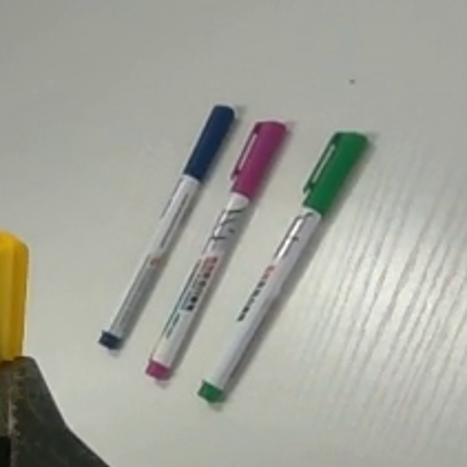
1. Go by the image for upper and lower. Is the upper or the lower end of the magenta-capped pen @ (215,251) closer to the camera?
lower
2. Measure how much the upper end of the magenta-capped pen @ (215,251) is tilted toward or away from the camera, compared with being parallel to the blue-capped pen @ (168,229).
2 degrees away
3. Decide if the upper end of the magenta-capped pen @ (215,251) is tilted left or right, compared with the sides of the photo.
right
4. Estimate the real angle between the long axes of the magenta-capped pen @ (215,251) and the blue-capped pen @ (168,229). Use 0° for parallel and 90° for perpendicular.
2 degrees
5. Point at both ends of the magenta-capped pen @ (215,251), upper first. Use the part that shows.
(276,120) and (155,378)
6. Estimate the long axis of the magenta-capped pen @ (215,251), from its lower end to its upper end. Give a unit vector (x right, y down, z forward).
[0.40, -0.89, 0.20]
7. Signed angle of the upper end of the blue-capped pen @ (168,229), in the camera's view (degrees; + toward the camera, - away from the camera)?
-9
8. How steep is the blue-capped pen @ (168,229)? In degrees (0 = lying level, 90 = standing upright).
1 degree
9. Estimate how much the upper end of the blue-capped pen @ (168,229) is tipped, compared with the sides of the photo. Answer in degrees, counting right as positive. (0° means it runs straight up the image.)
26
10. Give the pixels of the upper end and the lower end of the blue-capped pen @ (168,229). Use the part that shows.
(227,105) and (110,348)
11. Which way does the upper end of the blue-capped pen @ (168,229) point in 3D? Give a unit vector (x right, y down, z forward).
[0.41, -0.89, 0.18]
